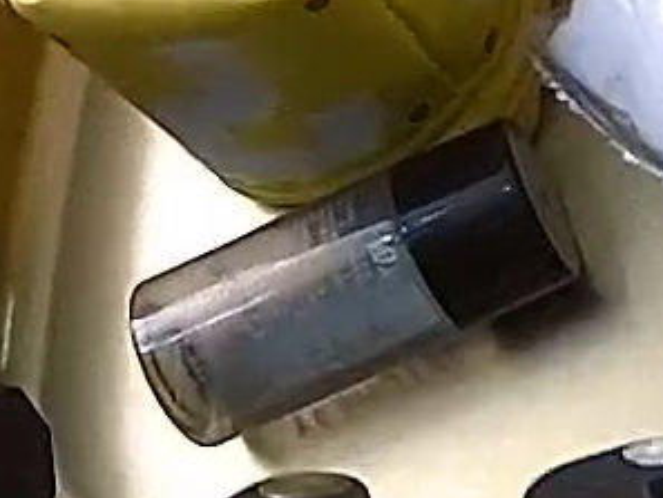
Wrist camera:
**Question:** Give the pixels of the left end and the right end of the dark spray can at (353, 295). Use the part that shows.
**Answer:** (150, 392) and (559, 197)

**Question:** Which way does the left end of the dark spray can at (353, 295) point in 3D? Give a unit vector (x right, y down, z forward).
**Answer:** [-0.86, 0.41, 0.32]

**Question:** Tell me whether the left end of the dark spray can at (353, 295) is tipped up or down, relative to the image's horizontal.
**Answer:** Down.

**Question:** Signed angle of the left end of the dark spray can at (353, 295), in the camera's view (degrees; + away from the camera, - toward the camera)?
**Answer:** 19

